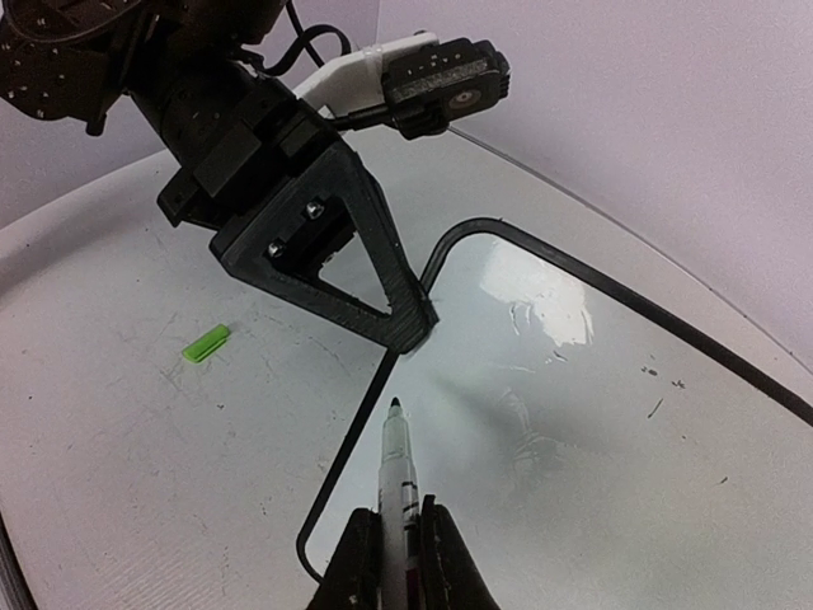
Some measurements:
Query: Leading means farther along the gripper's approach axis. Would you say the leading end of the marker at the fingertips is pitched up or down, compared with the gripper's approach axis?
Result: down
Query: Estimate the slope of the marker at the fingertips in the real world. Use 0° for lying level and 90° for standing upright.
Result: 34°
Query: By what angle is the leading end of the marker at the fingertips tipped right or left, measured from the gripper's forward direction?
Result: left by 1°
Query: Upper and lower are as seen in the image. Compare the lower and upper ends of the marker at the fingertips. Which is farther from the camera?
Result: the upper end
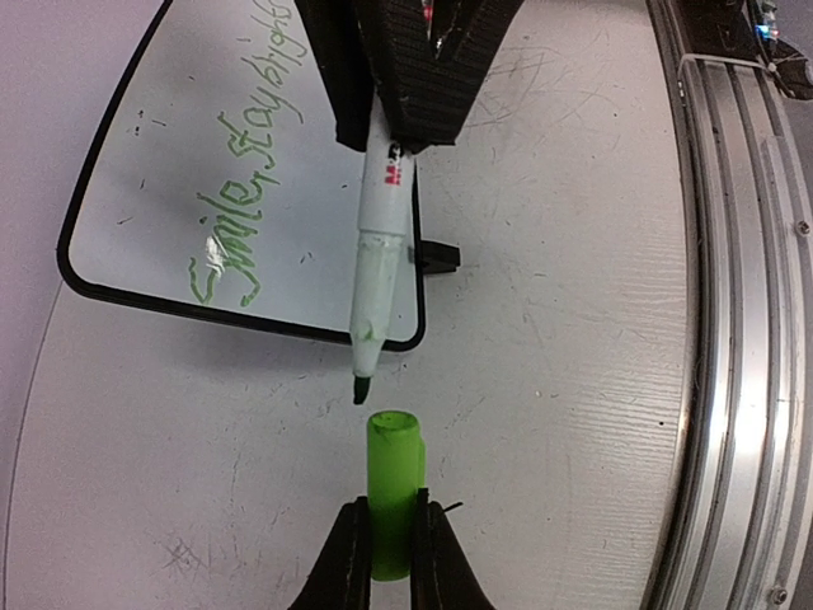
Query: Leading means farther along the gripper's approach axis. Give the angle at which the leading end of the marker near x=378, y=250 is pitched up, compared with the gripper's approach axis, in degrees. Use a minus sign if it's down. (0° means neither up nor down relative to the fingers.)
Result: 75
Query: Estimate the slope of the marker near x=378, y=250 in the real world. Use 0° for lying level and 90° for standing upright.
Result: 27°
